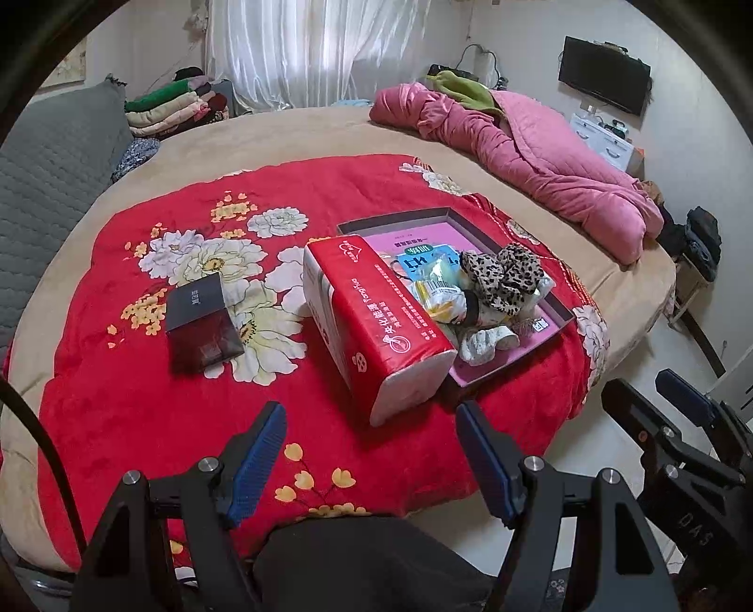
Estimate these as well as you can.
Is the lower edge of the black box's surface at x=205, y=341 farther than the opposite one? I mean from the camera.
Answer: yes
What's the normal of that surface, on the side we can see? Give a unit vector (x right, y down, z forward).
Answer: x=0.50, y=0.57, z=-0.65
